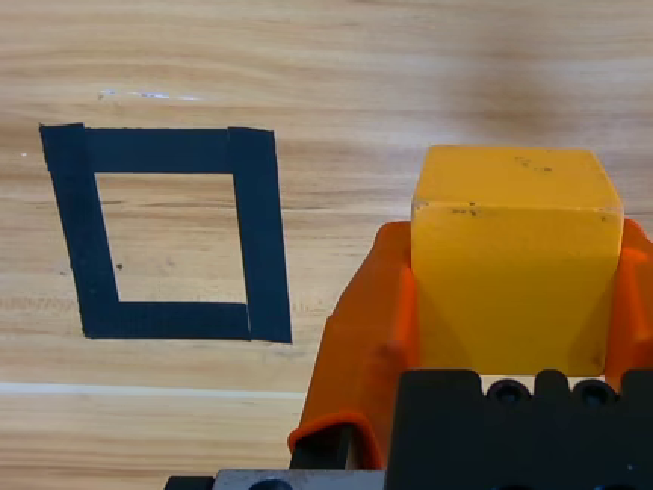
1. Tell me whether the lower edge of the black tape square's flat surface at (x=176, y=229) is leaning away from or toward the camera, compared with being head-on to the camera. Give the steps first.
Normal (right, down, forward): (-0.27, 0.37, -0.89)
Result: away
